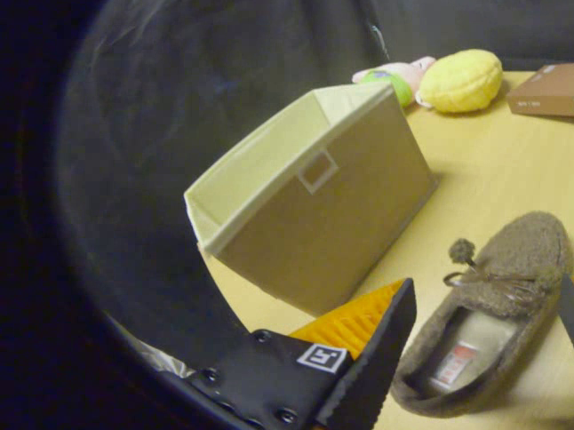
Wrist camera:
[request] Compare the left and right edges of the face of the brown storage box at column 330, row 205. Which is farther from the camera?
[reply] Right
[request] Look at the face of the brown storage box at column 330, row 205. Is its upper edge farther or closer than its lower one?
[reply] Closer
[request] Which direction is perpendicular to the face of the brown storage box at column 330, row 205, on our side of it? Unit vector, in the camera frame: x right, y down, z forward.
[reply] [0.44, 0.27, -0.86]
